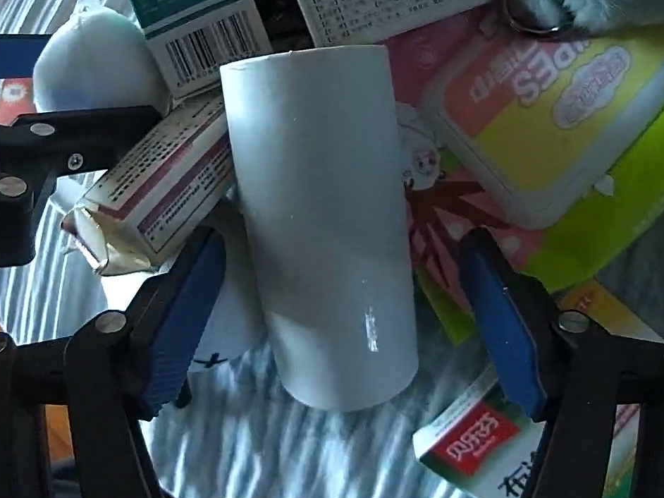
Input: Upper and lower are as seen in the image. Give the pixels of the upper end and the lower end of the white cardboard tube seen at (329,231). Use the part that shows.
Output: (305,49) and (356,410)
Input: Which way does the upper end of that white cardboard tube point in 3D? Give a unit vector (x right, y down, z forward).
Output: [-0.13, -0.91, -0.40]
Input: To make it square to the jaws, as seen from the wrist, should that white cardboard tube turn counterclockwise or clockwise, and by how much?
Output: Turn it clockwise by 7 deg.
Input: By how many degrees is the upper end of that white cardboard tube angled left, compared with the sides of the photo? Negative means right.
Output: 8
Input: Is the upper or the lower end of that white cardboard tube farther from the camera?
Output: Lower.
